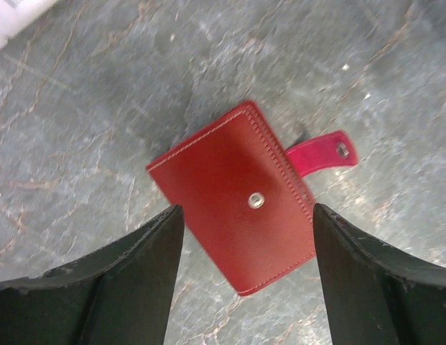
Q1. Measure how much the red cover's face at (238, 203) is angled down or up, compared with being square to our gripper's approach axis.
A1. up by 40 degrees

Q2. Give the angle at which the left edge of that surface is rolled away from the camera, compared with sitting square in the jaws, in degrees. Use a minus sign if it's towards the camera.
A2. -2

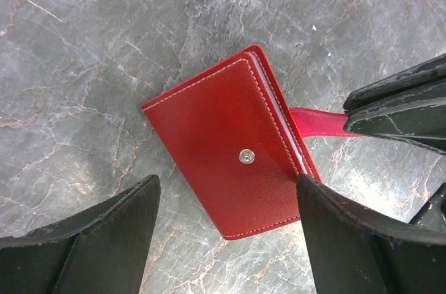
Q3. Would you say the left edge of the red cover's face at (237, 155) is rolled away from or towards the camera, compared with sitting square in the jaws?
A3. away

